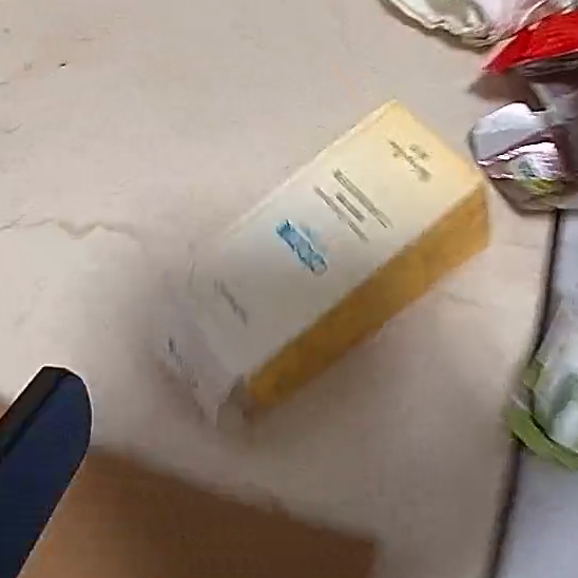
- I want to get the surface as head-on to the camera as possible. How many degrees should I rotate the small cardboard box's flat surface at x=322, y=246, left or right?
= turn it 7 degrees right
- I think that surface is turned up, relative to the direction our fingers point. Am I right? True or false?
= true
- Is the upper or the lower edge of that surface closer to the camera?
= lower
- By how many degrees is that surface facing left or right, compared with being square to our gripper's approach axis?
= 6 degrees left
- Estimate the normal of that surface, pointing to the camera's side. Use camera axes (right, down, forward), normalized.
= [-0.15, -0.34, -0.93]
